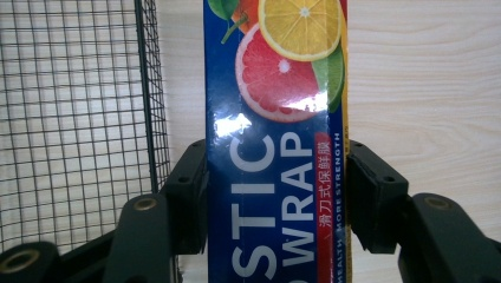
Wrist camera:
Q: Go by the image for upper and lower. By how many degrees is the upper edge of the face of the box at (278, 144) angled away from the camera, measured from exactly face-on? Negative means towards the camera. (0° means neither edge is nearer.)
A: 2
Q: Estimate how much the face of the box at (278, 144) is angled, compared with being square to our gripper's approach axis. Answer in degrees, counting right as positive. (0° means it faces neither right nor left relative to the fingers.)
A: -3
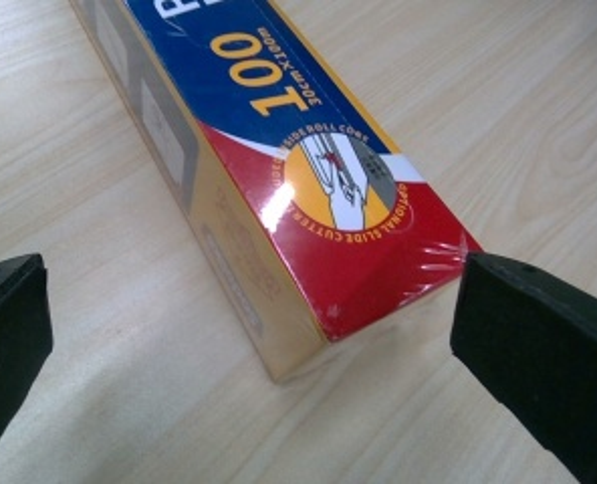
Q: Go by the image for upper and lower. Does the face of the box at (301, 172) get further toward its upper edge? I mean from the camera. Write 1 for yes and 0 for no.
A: 1
